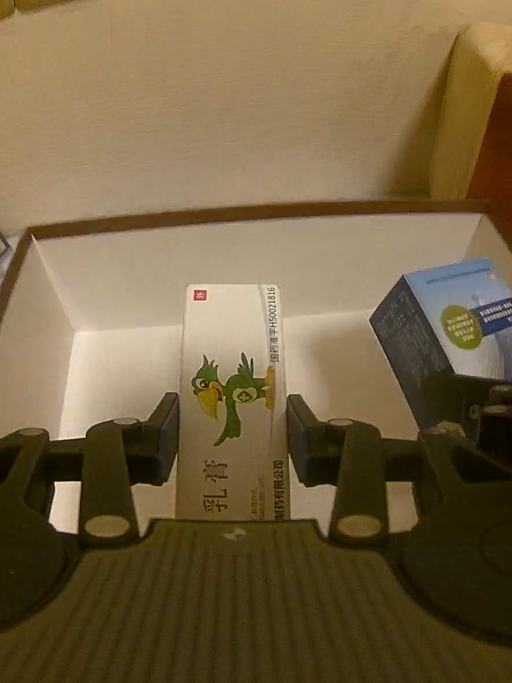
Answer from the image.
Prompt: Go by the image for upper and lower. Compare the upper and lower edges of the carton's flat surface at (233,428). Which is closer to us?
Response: Lower.

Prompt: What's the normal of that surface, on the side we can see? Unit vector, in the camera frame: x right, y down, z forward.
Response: (0.02, -0.45, -0.90)

